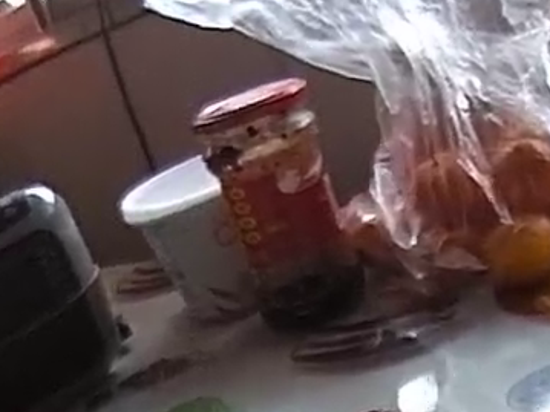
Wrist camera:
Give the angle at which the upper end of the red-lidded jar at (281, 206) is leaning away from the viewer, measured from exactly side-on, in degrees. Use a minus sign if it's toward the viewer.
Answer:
-15
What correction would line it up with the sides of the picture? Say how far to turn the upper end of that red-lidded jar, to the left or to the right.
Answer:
Turn it 18° right
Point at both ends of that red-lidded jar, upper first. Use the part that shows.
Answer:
(245, 88) and (319, 324)
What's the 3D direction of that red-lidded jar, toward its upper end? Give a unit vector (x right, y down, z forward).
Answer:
[-0.31, -0.91, -0.26]
